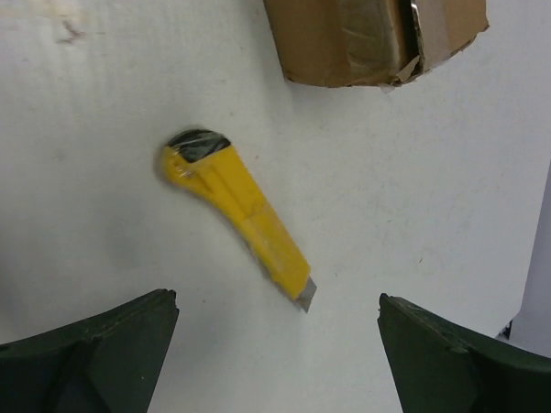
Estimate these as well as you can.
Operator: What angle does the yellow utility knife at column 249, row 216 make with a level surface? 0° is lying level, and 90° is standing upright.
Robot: 1 degree
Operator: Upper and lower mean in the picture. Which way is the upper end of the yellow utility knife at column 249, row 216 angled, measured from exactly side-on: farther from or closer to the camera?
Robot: closer to the camera
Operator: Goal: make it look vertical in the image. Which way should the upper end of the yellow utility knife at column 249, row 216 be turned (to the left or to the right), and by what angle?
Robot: turn it to the right by 38 degrees
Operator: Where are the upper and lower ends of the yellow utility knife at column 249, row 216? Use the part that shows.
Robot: column 181, row 130 and column 316, row 301
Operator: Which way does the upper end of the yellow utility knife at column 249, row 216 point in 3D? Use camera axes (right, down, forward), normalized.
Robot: [-0.44, -0.63, -0.64]
